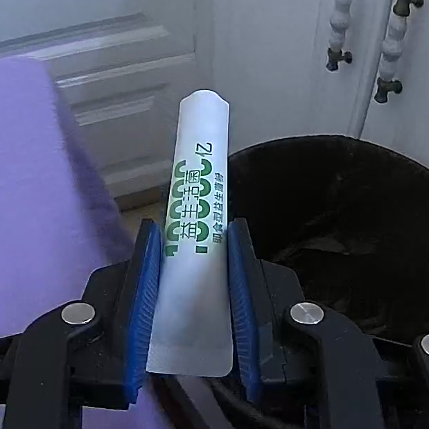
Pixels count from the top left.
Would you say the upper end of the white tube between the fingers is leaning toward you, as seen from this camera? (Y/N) N
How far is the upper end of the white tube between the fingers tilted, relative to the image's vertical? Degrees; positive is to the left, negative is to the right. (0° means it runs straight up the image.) -4
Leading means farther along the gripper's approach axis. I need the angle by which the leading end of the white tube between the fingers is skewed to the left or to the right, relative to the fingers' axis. To the right by 5°.
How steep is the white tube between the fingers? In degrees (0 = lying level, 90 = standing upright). 16°.
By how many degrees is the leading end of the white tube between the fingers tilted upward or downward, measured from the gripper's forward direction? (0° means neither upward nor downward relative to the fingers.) Upward by 37°.
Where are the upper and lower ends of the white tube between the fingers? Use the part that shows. [206, 90] and [186, 375]
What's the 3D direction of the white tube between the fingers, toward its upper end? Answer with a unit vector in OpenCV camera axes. (0.04, -0.89, 0.45)
